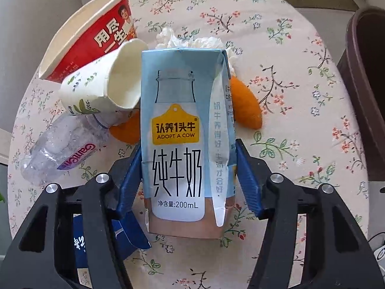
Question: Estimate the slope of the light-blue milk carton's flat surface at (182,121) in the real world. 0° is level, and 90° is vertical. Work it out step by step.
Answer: Normal (right, down, forward): [0.04, 0.20, -0.98]
Up: [-0.24, -0.17, -0.95]
Result: 27 degrees.

